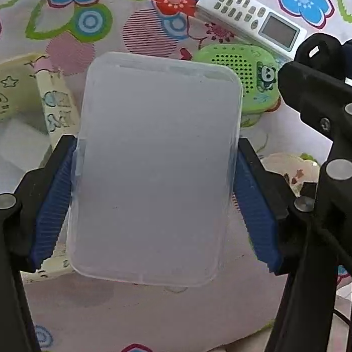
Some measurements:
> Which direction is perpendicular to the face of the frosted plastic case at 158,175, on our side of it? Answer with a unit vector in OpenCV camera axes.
(0.10, 0.14, -0.99)
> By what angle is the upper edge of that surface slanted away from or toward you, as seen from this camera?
8° toward me
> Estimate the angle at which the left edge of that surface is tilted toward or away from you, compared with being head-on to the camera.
2° toward me
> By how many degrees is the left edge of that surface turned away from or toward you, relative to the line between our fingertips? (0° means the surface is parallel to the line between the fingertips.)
0°
